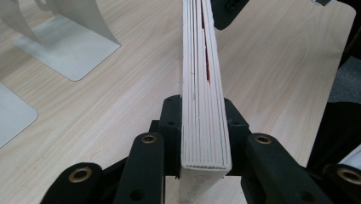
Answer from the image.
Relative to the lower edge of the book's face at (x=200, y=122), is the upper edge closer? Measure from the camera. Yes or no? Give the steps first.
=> Normal (right, down, forward): x=0.02, y=-0.55, z=-0.83
Result: No.
